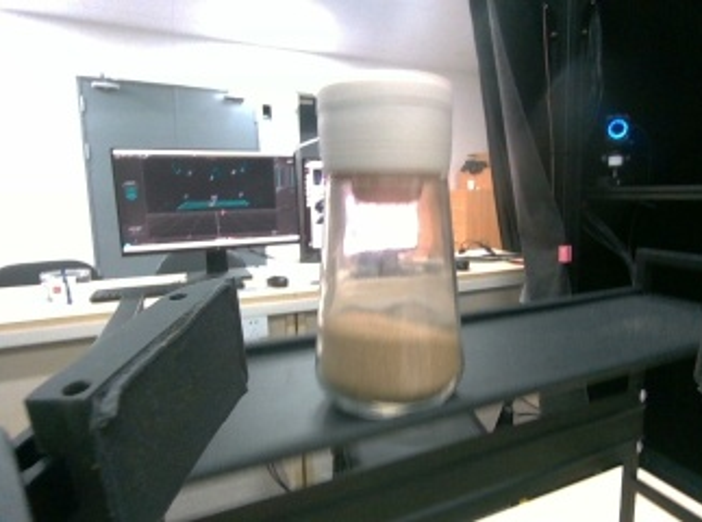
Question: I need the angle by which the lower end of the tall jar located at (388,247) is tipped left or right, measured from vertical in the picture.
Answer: 1 degree left

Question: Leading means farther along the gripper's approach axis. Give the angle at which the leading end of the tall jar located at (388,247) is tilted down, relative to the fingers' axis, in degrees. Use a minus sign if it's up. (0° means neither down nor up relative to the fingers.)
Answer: -73

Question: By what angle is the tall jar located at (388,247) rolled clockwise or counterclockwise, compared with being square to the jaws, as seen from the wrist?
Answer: 2 degrees clockwise

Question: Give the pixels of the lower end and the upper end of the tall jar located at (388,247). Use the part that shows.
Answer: (383,418) and (392,71)

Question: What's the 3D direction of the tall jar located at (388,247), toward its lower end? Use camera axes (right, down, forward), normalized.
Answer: [-0.02, 1.00, 0.01]

